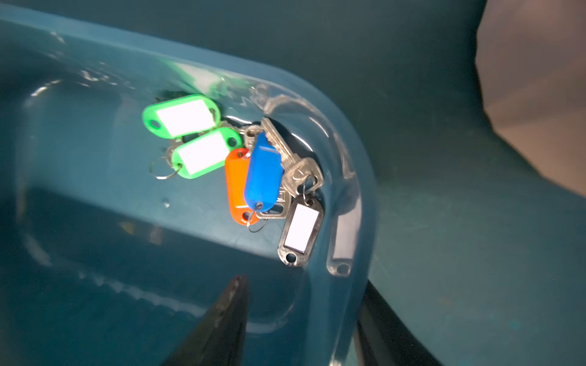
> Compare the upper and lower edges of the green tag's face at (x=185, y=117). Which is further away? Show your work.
Normal (right, down, forward): x=0.06, y=0.63, z=-0.77
Result: The lower edge
